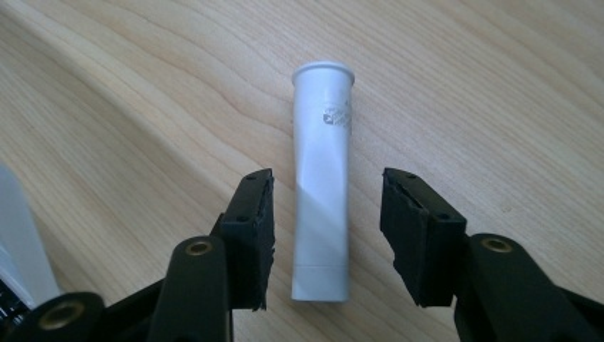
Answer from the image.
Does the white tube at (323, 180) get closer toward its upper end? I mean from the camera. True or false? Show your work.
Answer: Ends: upper (323, 61); lower (322, 301)
Axis, lower to upper (right, down, forward): (0.02, -0.98, 0.18)
Result: false
